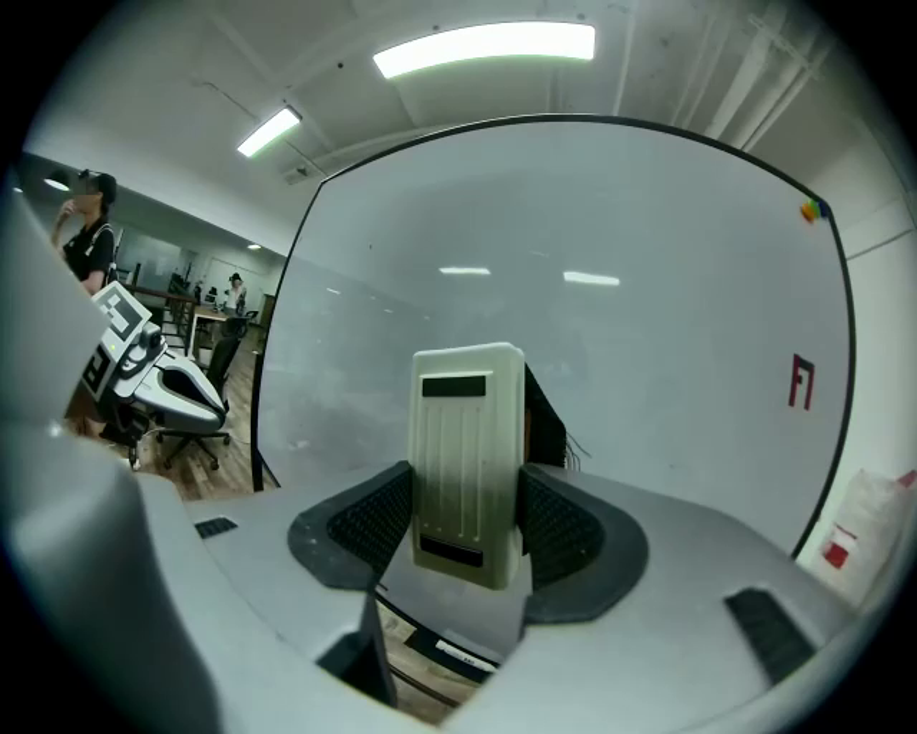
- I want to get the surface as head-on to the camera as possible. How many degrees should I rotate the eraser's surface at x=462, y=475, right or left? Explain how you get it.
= Normal (right, down, forward): [-0.35, -0.15, -0.92]
Result: Turn it right by 21 degrees.
